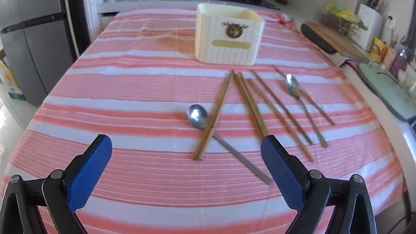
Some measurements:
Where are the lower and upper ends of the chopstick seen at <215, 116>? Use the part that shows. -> <197, 160> and <230, 70>
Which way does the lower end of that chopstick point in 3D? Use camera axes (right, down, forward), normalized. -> [-0.28, 0.69, -0.67]
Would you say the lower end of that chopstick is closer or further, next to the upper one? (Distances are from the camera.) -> closer
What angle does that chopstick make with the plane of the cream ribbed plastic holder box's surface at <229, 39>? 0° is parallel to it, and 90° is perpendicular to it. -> 70°
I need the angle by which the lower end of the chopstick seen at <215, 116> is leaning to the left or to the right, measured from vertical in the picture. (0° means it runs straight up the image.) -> left by 20°
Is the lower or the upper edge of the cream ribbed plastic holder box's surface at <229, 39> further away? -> lower
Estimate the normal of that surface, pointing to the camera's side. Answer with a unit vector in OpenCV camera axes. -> [0.06, 0.76, -0.64]
